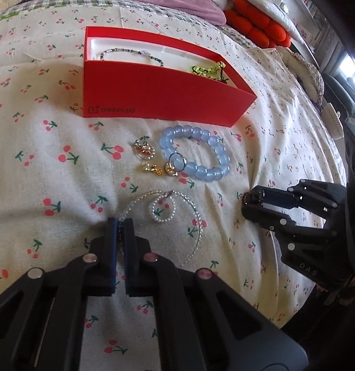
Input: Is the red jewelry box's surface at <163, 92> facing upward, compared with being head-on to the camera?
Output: No
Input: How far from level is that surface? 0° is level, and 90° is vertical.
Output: 87 deg
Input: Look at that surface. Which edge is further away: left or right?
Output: The right edge
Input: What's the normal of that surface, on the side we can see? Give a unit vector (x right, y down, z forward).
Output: (0.25, 0.92, -0.31)
